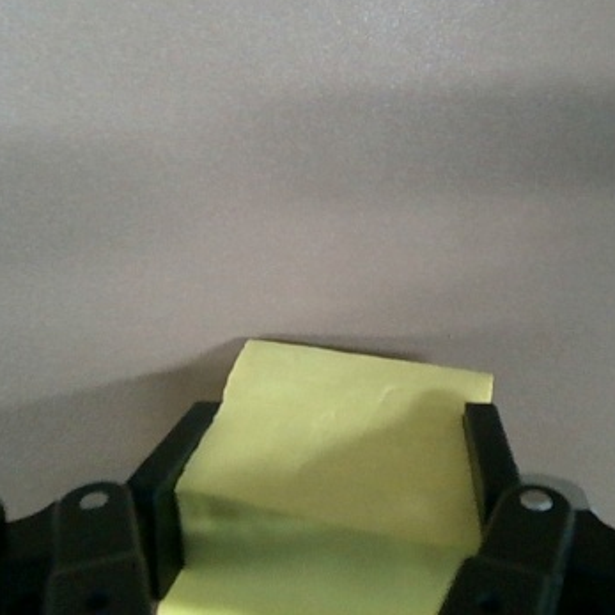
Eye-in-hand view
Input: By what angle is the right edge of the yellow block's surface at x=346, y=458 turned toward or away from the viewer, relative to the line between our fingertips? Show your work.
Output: Normal (right, down, forward): x=0.05, y=-0.87, z=-0.48
Line between the fingertips: x=0.99, y=-0.01, z=-0.12
Result: Away from the viewer by 7 degrees.
